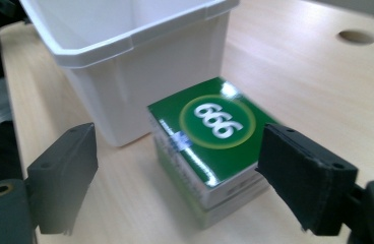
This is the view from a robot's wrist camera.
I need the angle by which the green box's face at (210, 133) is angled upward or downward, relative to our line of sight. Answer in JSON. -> {"direction": "up", "degrees": 40}
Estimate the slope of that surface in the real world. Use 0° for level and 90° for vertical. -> 1 degree
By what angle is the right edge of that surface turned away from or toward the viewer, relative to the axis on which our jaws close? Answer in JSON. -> {"direction": "toward", "degrees": 7}
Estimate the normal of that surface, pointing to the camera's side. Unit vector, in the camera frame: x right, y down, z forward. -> (-0.01, -0.67, -0.74)
